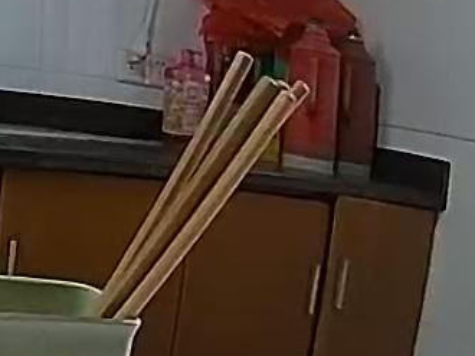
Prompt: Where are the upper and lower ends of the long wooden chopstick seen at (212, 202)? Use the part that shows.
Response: (298, 79) and (120, 322)

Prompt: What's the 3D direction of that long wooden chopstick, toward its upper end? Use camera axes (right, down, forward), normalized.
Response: (0.61, -0.78, -0.10)

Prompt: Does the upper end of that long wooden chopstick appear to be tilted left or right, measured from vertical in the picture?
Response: Right.

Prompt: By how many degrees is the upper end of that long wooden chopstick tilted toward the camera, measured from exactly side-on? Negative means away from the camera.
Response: 8

